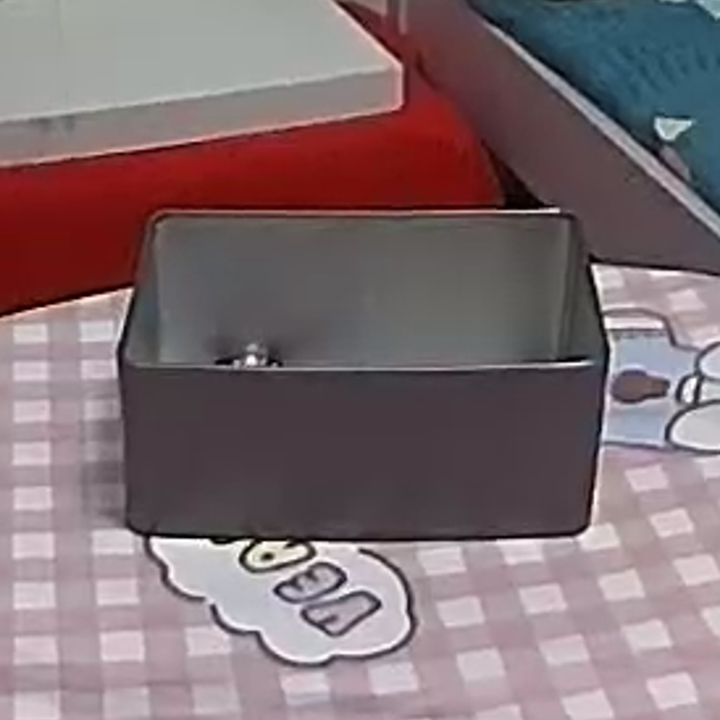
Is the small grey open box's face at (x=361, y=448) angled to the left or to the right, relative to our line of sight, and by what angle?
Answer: 0°.
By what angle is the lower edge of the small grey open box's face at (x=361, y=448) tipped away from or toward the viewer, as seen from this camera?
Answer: 38° away from the viewer.
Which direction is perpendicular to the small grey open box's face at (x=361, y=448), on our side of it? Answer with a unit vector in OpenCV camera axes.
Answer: (0.00, 0.57, -0.82)
